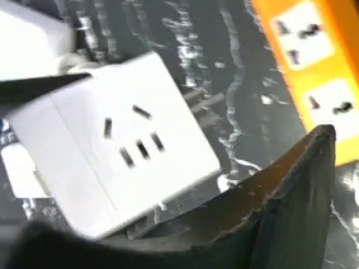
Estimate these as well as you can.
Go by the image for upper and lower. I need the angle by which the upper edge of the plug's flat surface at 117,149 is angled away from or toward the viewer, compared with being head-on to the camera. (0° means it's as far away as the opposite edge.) away by 4 degrees
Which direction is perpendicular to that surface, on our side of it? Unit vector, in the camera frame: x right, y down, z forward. [0.10, -0.09, -0.99]
